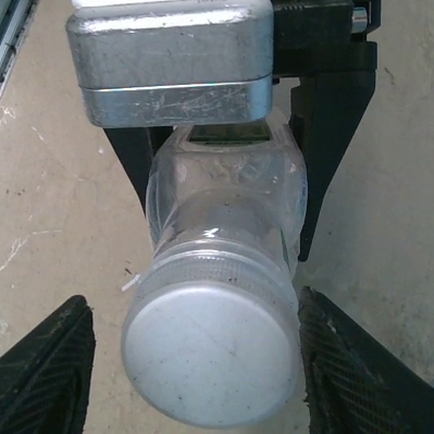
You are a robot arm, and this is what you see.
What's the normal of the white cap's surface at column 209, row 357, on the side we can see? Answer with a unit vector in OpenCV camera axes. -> [-0.07, 0.36, -0.93]
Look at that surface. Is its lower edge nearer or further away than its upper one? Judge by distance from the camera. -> further away
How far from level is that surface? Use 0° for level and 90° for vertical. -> 37 degrees
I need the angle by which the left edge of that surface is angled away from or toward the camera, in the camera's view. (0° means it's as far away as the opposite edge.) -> 7 degrees away
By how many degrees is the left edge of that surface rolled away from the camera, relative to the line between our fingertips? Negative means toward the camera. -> 6
